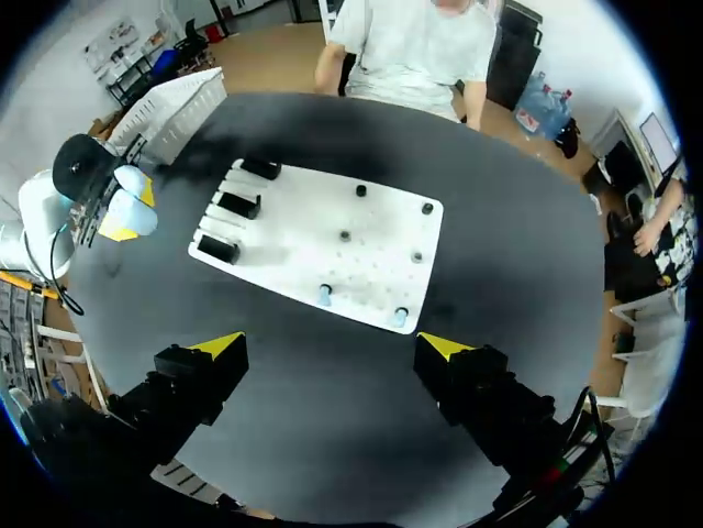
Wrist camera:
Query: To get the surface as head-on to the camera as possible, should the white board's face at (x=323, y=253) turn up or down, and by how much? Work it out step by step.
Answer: Normal (right, down, forward): [-0.04, -0.25, -0.97]
Result: turn it down by 18 degrees
